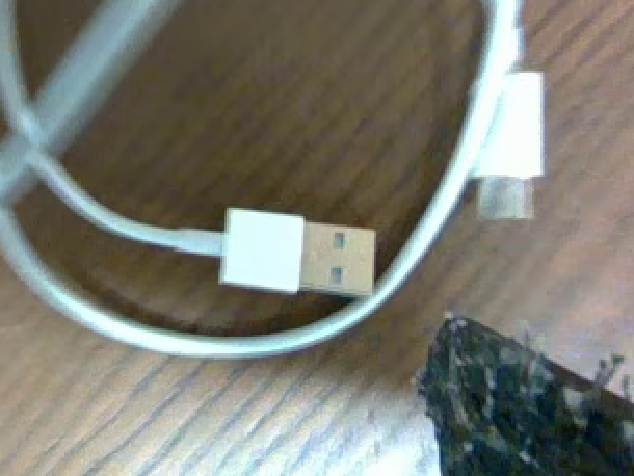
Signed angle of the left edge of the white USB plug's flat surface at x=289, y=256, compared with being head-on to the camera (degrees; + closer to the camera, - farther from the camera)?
6
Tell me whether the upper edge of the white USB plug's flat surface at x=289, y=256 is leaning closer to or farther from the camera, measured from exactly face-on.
Closer to the camera
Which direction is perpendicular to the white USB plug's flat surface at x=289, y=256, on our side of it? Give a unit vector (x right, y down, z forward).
(0.13, 0.14, -0.98)
